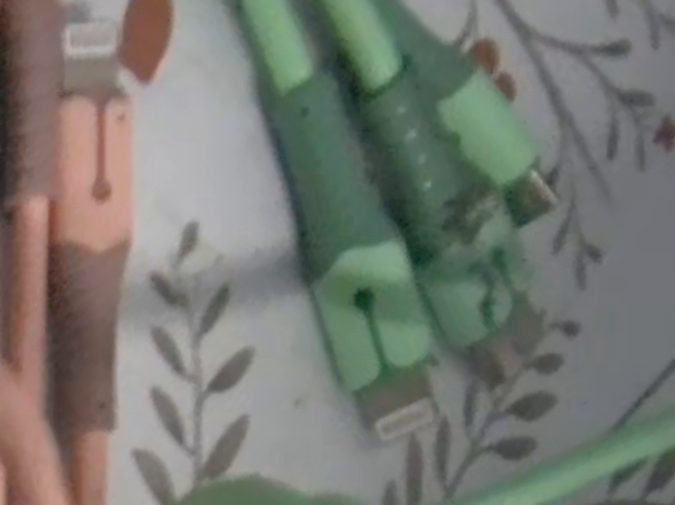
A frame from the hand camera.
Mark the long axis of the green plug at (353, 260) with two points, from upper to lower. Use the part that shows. (297, 72) and (406, 437)
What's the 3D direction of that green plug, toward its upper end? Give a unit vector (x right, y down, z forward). x=-0.39, y=-0.92, z=-0.10
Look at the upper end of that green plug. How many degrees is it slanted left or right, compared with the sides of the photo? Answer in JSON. {"direction": "left", "degrees": 17}
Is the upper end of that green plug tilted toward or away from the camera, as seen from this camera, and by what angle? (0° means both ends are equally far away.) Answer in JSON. {"direction": "toward", "degrees": 7}
